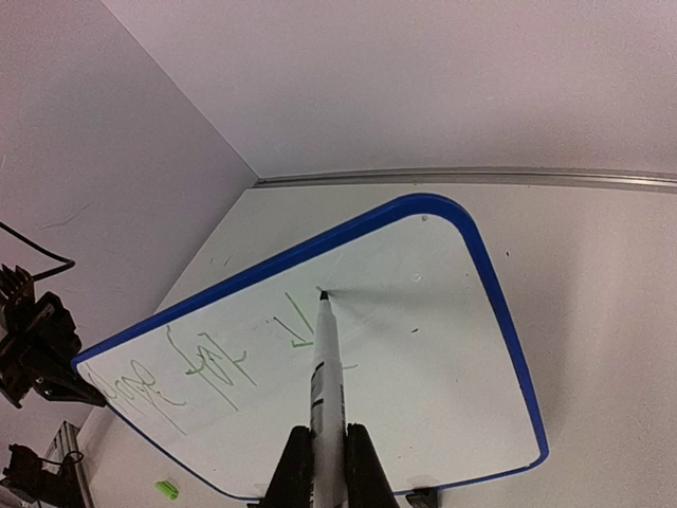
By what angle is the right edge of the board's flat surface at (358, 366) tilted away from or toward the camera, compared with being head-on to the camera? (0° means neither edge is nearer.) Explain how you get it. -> Normal (right, down, forward): x=-0.17, y=0.51, z=-0.84
Result: toward the camera by 11°
